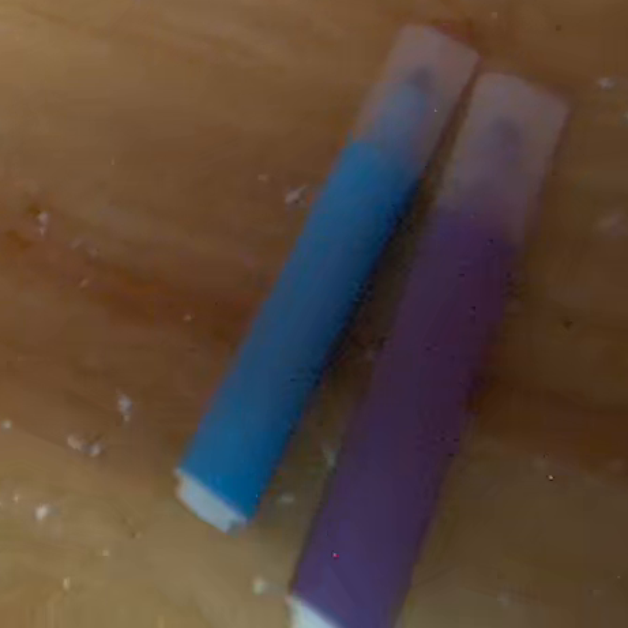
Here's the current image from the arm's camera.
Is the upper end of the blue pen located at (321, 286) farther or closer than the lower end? Farther.
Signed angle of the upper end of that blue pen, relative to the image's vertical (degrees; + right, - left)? 28
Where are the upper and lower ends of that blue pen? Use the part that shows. (442, 55) and (200, 516)
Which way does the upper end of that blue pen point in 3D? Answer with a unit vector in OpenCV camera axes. (0.49, -0.86, 0.16)
